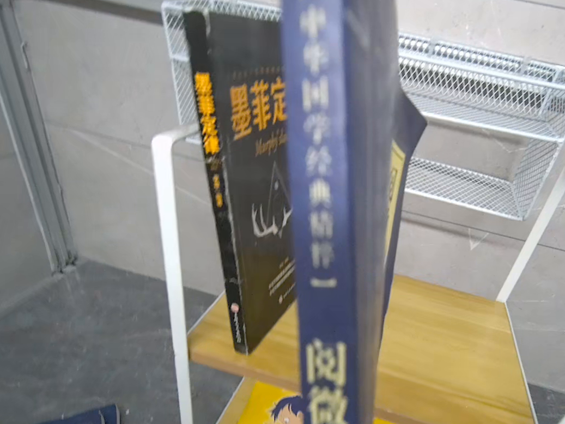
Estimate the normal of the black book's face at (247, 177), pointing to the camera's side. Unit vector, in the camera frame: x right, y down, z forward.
x=0.91, y=0.11, z=-0.41
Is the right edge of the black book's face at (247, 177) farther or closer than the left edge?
farther
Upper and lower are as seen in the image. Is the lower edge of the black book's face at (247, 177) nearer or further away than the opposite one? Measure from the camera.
further away
